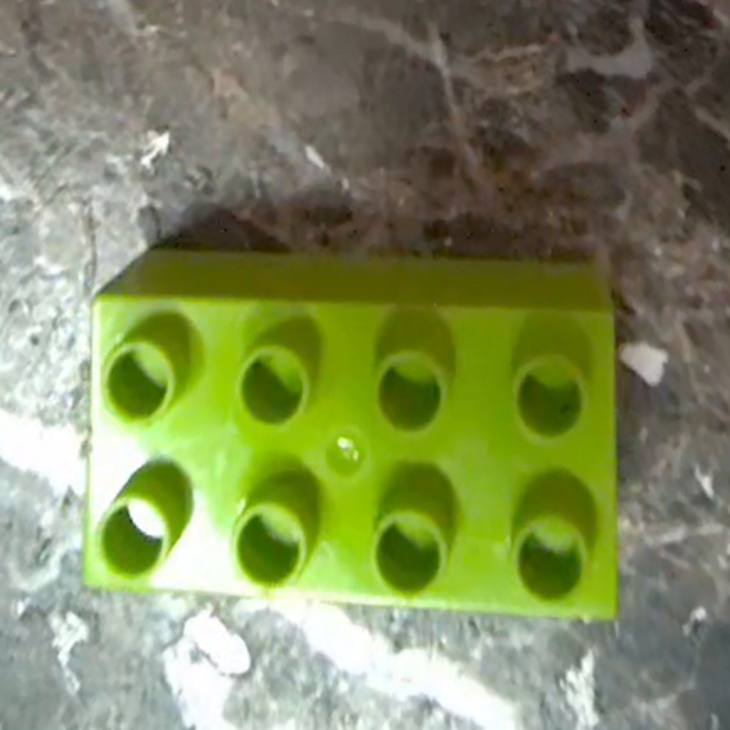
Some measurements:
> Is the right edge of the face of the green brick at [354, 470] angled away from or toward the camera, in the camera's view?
Toward
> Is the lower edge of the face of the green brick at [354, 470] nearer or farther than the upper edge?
Farther
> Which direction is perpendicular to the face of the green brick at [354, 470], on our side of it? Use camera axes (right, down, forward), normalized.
[-0.14, 0.30, -0.95]
